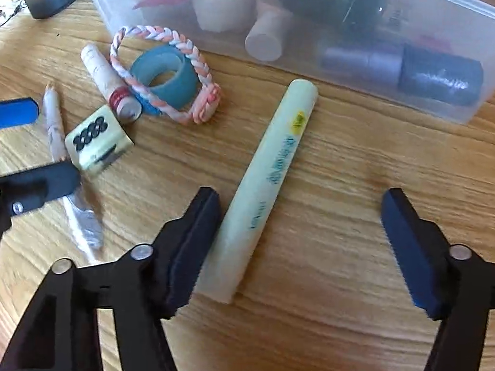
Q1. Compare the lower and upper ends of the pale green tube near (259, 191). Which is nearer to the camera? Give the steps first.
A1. Ends: upper (307, 80); lower (211, 300)
Axis, lower to upper (right, down, forward): (0.40, -0.88, 0.26)
Result: Lower.

